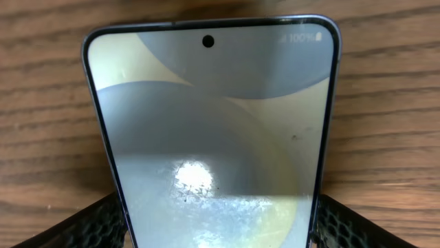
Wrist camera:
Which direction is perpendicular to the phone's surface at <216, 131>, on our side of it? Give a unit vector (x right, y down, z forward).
(-0.01, 0.36, -0.93)
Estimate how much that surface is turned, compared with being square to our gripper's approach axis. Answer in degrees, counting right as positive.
0
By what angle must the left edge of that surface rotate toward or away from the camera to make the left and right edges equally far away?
Turn it toward the camera by 2°
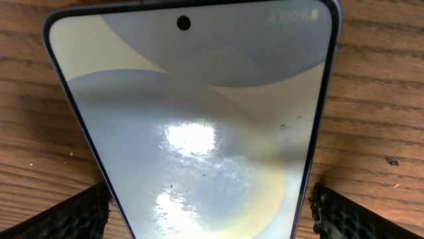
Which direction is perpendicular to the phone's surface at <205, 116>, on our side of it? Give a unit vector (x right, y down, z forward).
(-0.02, 0.49, -0.87)
